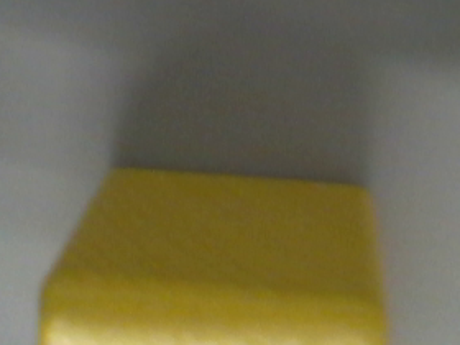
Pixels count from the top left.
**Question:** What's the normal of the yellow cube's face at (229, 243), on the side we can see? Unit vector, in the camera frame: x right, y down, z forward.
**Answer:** (0.06, -0.94, -0.33)

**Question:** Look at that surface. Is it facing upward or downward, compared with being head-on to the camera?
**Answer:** upward

